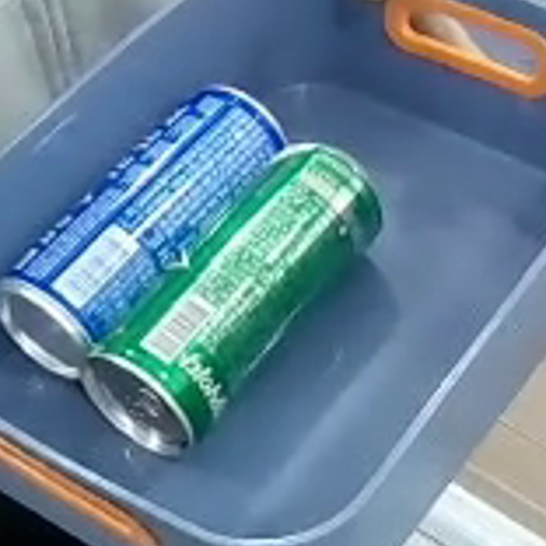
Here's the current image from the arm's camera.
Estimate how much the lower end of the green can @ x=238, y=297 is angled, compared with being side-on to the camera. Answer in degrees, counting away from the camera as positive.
-31
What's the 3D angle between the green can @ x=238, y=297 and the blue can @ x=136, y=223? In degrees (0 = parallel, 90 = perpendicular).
2 deg
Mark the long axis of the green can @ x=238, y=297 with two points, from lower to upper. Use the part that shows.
x=119, y=430 and x=359, y=166
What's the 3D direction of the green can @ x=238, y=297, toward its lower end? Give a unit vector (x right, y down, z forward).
[-0.56, 0.64, -0.53]
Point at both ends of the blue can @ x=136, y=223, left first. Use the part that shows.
x=16, y=343 and x=260, y=106
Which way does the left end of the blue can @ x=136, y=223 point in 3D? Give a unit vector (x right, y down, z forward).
[-0.59, 0.63, -0.50]
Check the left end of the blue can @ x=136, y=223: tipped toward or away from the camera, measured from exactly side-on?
toward the camera
